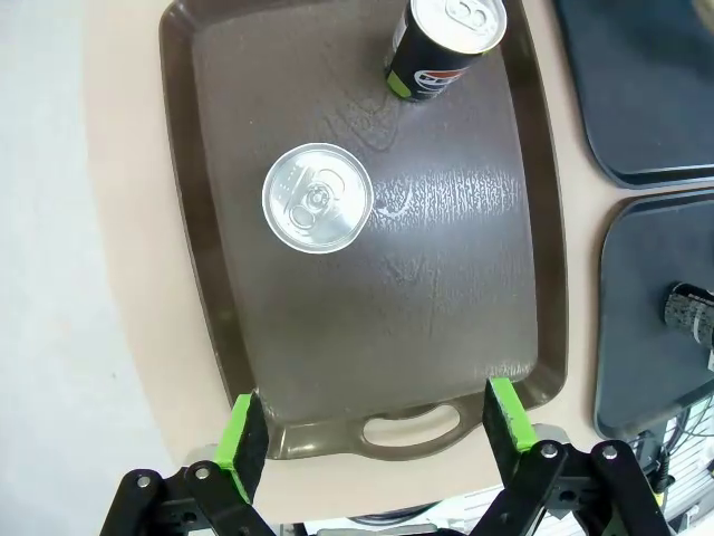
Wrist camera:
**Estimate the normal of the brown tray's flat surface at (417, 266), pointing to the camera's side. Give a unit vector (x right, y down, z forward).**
(0.05, 0.18, -0.98)

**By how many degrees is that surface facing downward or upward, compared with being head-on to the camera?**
11° down

